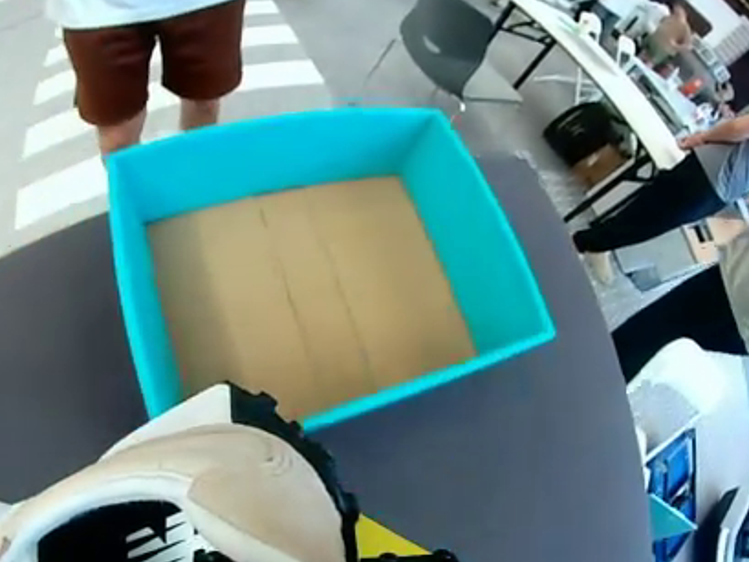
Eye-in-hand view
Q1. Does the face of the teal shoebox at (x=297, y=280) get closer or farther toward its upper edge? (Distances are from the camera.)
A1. Farther.

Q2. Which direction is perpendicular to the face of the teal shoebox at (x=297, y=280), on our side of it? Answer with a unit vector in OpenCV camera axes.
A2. (0.31, -0.39, -0.87)

